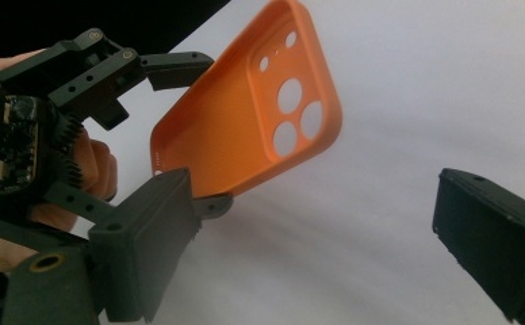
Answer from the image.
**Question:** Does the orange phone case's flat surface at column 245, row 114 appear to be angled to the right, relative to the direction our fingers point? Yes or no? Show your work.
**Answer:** Normal (right, down, forward): [-0.71, -0.04, -0.70]
Fingers: [0.07, -0.30, 0.95]
Result: no

